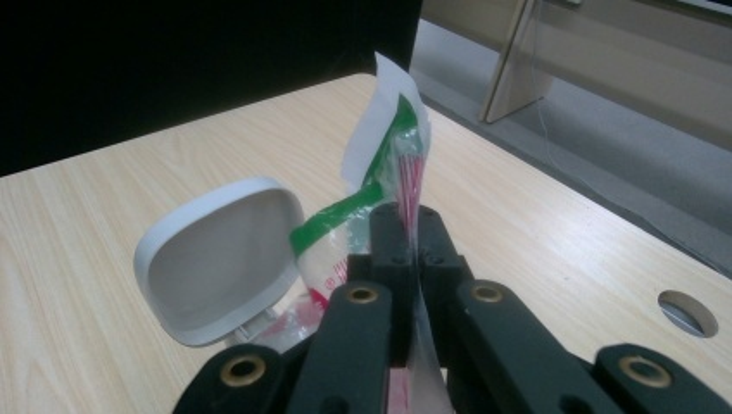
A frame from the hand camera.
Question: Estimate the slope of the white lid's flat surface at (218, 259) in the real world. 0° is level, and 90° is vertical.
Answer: 89°.

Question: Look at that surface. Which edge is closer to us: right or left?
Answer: Left.

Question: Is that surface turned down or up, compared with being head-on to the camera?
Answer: Down.

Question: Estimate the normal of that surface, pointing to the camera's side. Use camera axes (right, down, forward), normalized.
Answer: (0.73, 0.53, -0.44)

